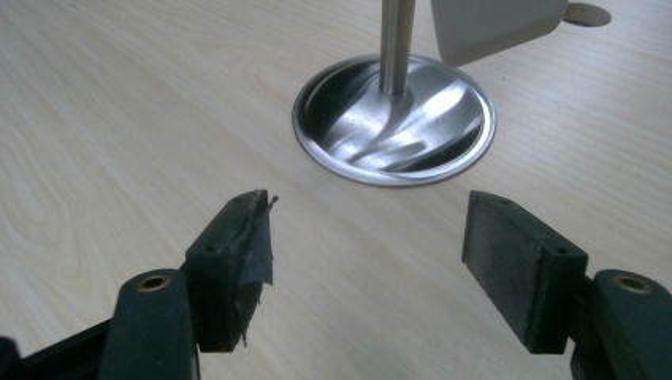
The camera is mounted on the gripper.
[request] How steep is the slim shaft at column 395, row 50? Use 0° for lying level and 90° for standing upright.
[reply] 88°
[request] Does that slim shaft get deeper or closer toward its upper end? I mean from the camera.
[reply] closer
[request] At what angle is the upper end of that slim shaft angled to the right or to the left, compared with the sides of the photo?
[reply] 4° right
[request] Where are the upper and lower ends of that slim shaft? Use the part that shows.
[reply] column 399, row 0 and column 391, row 95
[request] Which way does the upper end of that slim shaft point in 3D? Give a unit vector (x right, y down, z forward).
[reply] x=-0.06, y=-0.63, z=-0.78
